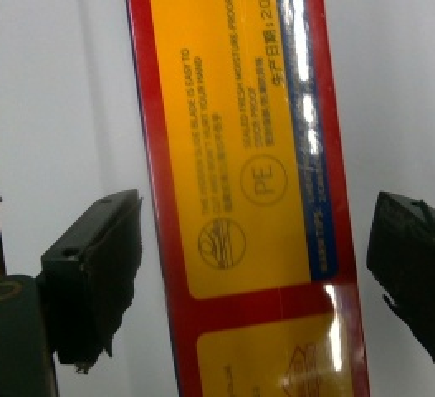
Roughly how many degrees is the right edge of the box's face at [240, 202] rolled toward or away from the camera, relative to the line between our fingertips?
Away by 3 degrees
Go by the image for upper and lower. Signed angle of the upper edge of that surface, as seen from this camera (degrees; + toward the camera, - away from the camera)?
2
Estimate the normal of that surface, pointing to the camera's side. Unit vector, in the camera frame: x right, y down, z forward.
[0.05, 0.03, -1.00]
